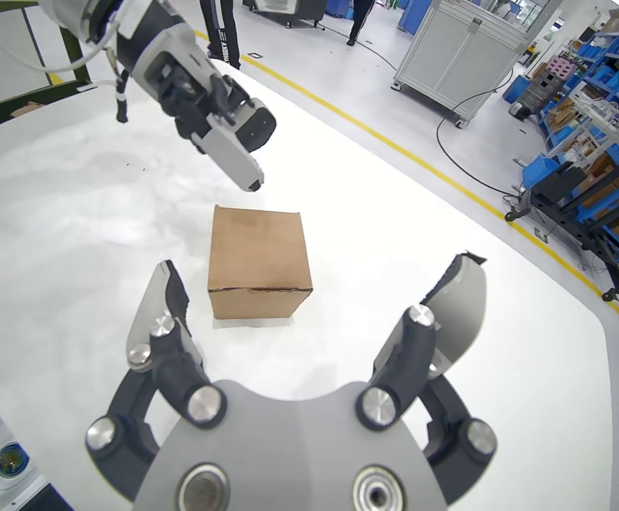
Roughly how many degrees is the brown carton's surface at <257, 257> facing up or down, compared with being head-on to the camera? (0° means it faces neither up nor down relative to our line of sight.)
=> up by 28°
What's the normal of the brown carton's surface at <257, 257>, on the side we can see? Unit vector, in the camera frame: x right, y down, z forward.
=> [0.28, -0.48, -0.83]
